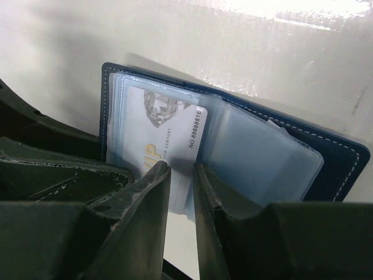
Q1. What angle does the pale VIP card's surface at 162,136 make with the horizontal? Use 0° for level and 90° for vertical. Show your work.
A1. Normal (right, down, forward): x=-0.37, y=0.38, z=-0.85
Up: x=-0.50, y=0.33, z=-0.80
Result: 8°

